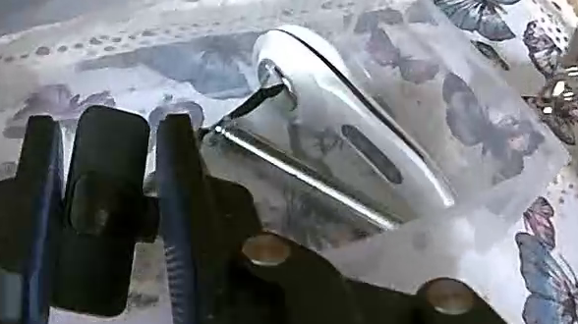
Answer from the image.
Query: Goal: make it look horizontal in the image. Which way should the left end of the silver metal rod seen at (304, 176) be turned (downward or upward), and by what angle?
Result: Turn it 31 deg down.
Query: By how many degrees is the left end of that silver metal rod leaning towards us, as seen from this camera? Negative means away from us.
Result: 2
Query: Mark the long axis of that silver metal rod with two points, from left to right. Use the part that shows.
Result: (213, 121) and (396, 230)
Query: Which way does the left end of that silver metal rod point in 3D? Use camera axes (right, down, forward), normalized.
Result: (-0.85, -0.52, 0.01)
